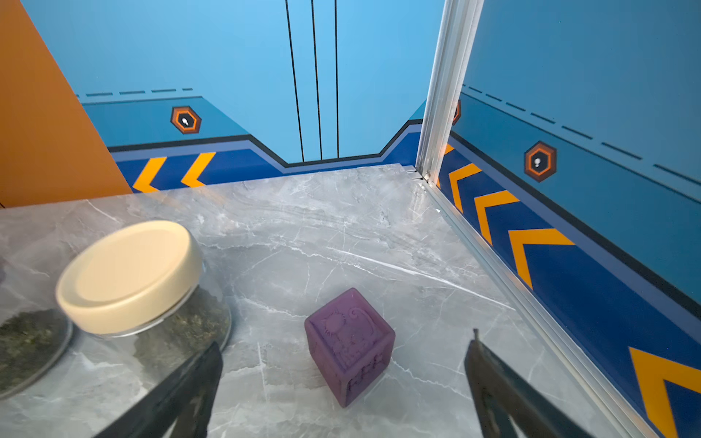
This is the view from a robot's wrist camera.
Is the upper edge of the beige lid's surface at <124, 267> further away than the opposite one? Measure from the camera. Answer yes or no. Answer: yes
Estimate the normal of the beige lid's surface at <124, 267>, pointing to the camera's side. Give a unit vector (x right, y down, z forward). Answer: [0.01, -0.76, -0.65]
